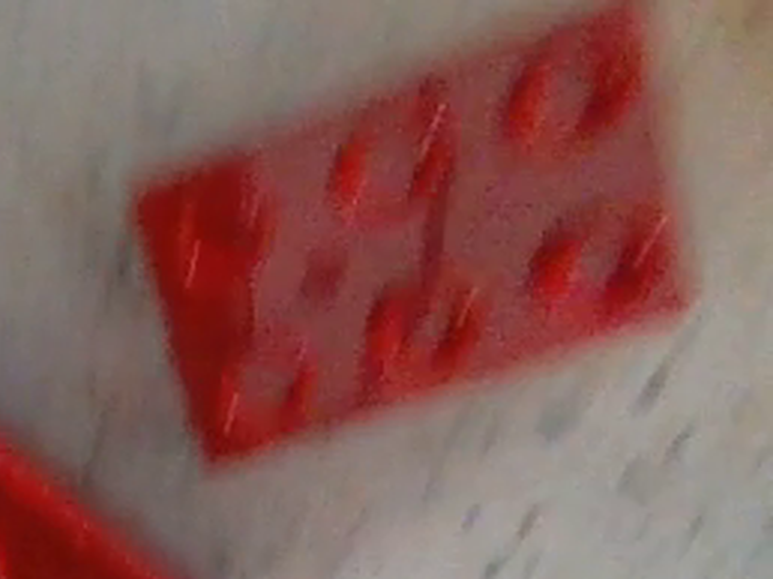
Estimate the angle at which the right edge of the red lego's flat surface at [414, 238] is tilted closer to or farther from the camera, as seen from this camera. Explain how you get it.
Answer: Normal (right, down, forward): [0.22, 0.02, -0.97]
Result: 14 degrees farther
